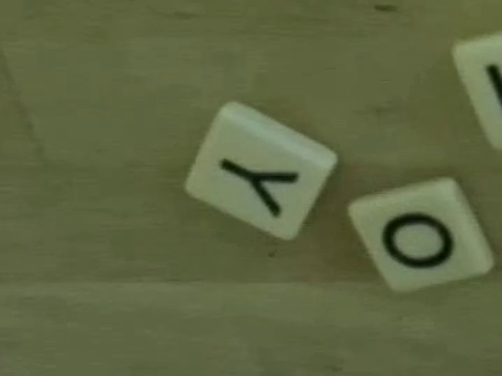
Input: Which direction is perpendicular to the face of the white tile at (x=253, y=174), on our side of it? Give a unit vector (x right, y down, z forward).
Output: (-0.41, 0.48, -0.77)
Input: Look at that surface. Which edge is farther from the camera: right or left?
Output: The left edge
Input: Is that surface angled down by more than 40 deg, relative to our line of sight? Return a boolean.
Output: False
